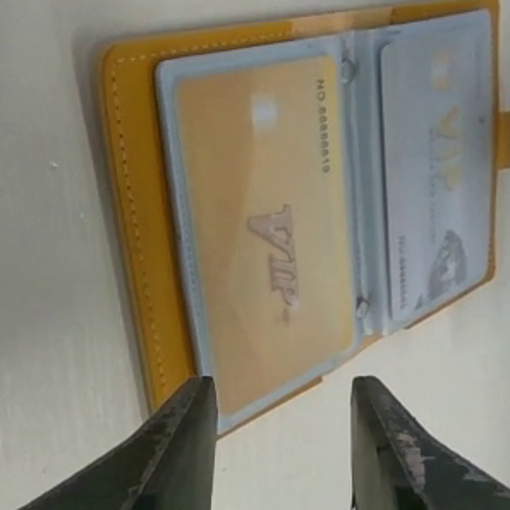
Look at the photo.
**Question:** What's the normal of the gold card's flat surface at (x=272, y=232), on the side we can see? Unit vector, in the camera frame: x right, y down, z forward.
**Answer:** (0.67, 0.16, -0.72)

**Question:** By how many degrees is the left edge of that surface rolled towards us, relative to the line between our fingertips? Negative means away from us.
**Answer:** 45

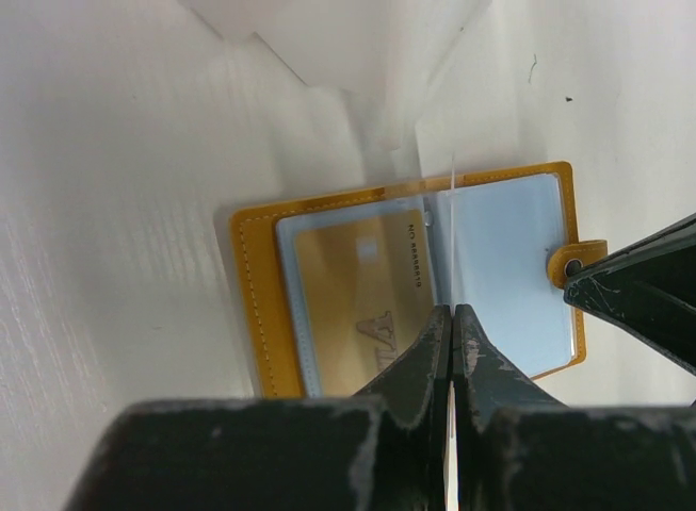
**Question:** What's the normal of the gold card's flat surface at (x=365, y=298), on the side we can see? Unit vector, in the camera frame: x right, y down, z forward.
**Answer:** (0.52, 0.05, -0.85)

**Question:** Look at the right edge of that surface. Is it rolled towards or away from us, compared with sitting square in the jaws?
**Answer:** Away from us.

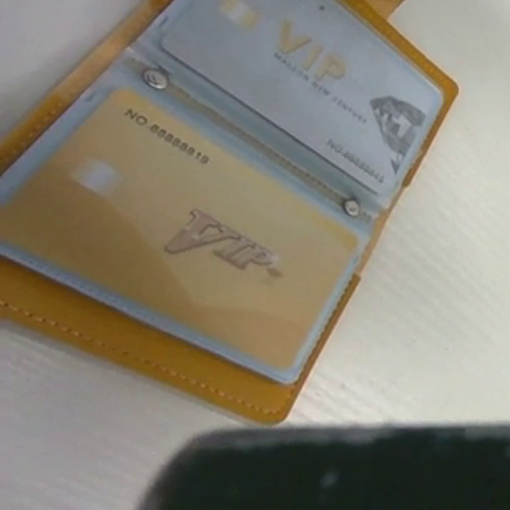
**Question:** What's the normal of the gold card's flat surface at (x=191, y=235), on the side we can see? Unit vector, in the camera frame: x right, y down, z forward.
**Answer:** (0.40, -0.17, -0.90)

